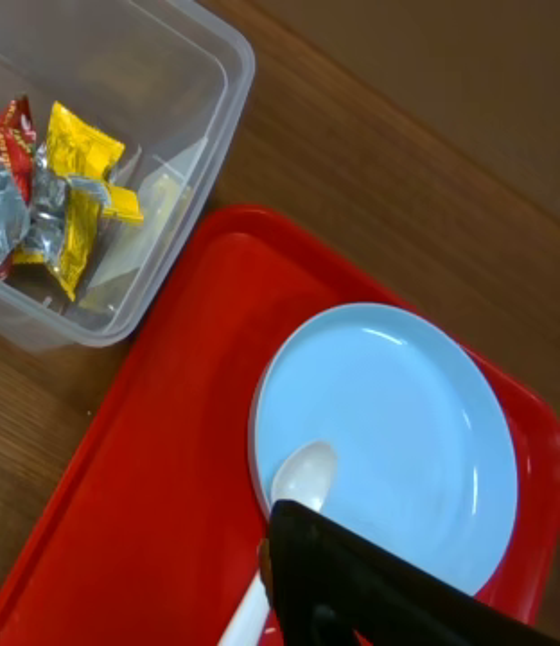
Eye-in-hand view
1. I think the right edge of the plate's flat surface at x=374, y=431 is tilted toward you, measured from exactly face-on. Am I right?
nope
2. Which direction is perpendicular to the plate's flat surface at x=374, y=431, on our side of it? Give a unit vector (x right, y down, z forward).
[0.61, -0.20, -0.77]
